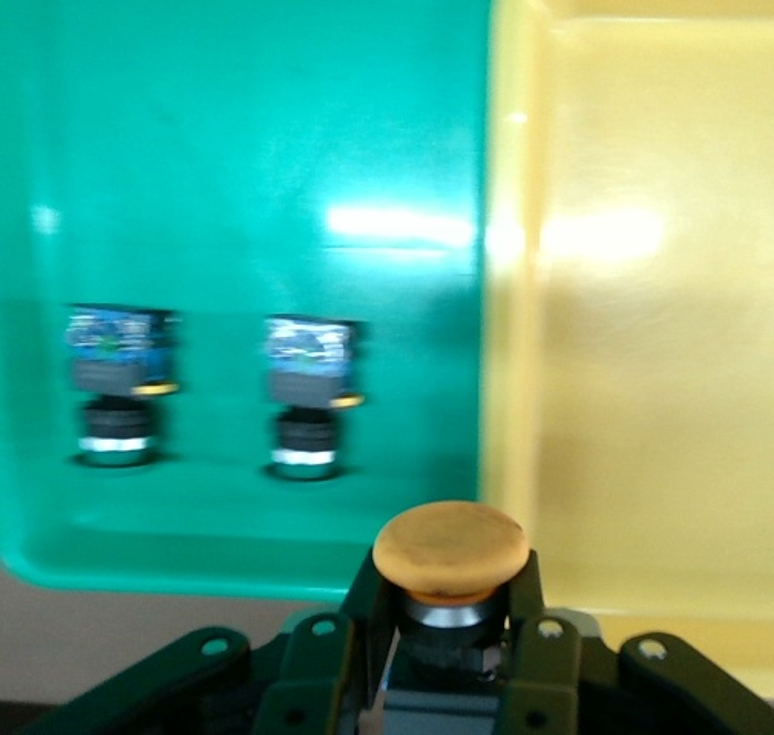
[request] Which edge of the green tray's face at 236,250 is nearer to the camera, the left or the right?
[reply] The right edge
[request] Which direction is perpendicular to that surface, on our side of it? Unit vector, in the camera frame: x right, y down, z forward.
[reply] x=-0.20, y=0.16, z=-0.97
